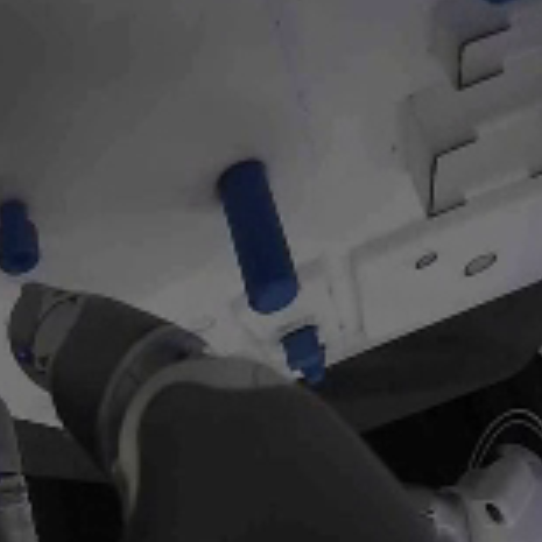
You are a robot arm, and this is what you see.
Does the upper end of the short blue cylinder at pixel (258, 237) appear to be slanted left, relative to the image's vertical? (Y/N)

Y

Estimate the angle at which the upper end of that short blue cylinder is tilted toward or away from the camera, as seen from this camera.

26° away

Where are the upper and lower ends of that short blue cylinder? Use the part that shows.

(235, 164) and (279, 310)

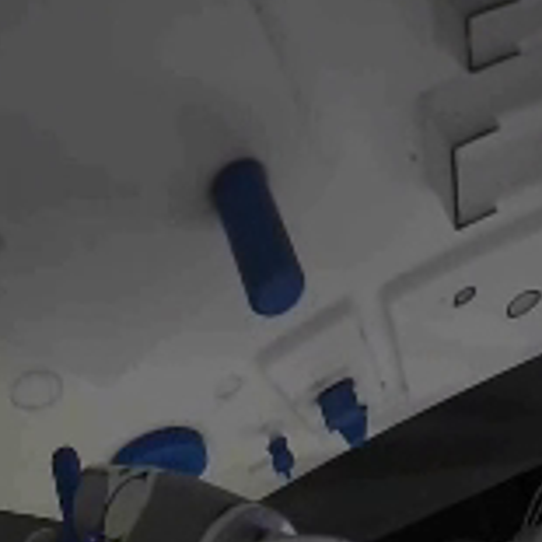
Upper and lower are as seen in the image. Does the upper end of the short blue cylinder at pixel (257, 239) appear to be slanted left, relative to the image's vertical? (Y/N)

Y

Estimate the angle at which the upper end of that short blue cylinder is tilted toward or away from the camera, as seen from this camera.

36° away

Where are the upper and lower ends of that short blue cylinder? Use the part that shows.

(230, 165) and (283, 312)

